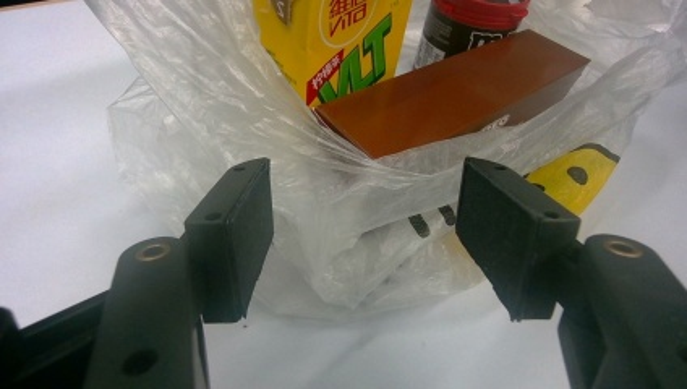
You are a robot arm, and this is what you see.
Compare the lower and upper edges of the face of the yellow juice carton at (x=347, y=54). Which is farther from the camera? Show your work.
Normal (right, down, forward): x=0.63, y=0.58, z=-0.51
Result: Lower
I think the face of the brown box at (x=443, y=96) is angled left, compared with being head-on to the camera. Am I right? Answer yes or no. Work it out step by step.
Normal (right, down, forward): x=0.09, y=-0.64, z=-0.76
Result: No
